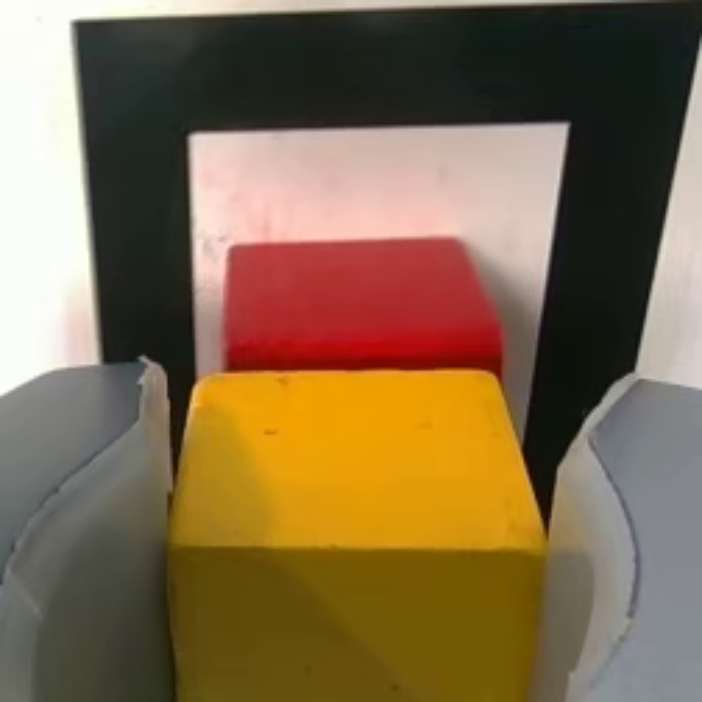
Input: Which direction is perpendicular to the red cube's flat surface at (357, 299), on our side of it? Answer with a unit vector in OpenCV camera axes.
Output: [0.02, -0.90, -0.44]
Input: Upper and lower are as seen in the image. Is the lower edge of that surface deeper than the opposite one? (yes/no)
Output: no
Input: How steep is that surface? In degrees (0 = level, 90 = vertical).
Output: 90°
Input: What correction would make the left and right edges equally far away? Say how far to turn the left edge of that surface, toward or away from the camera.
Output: turn it away from the camera by 3°
